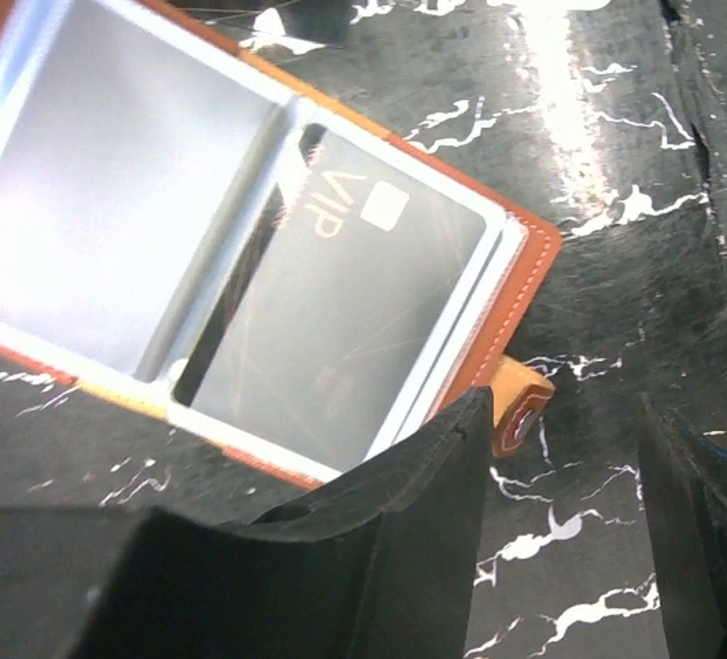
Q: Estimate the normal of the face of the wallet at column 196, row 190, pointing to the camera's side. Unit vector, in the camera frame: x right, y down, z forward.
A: [-0.27, 0.16, -0.95]
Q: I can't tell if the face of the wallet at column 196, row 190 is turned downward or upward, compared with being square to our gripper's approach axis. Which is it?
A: Up.
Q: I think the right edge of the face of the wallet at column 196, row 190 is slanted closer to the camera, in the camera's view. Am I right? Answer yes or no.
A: Yes.
